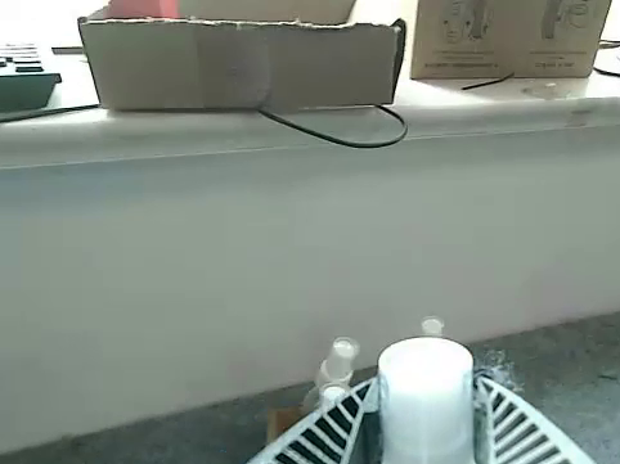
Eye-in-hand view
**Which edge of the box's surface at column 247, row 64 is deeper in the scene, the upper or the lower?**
the lower edge

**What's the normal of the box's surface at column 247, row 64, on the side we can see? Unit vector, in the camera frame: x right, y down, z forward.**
[0.08, 0.59, -0.81]

